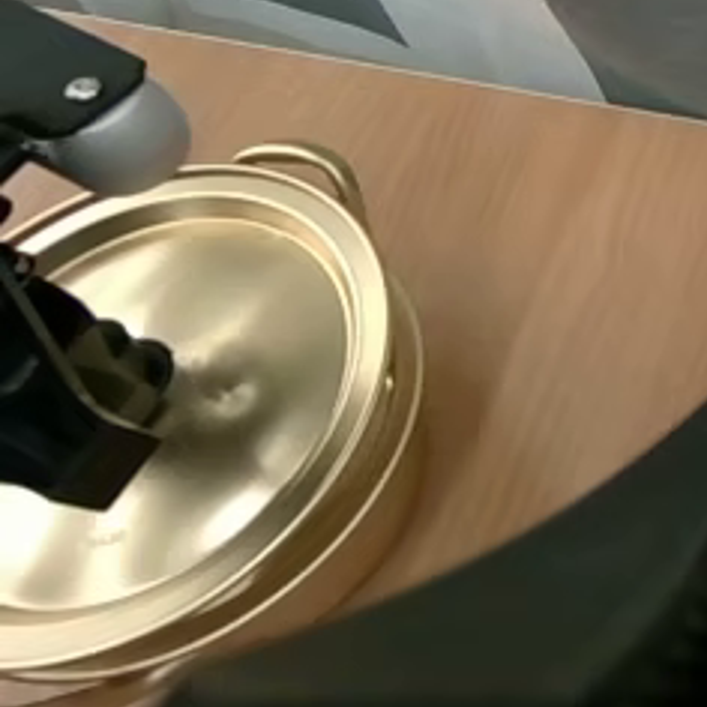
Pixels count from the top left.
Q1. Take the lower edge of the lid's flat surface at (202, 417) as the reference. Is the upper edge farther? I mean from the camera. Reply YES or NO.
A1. YES

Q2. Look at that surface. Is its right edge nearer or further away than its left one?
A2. Nearer

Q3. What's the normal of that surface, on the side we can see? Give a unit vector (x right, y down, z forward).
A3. (-0.32, -0.43, -0.84)

